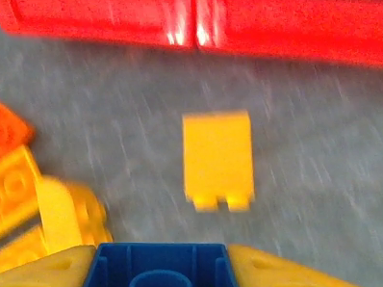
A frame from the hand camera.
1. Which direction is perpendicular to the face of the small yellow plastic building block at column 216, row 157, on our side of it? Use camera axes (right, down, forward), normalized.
[-0.18, -0.15, -0.97]
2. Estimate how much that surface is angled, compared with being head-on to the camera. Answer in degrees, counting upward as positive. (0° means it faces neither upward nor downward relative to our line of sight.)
6
